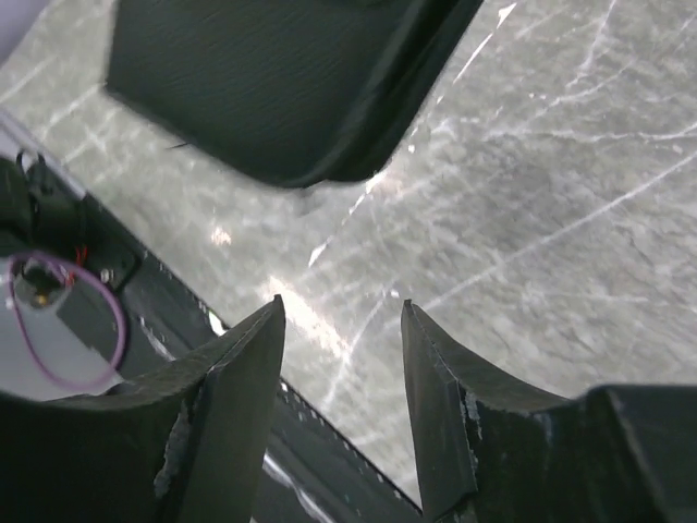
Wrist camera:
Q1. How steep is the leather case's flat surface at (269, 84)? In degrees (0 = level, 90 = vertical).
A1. 32 degrees.

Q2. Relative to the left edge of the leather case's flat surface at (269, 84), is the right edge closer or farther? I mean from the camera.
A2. Closer.

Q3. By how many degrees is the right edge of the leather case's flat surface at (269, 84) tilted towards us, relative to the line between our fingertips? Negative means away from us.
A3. 11

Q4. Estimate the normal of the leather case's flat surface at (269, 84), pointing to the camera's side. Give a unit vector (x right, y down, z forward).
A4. [-0.21, 0.42, -0.88]

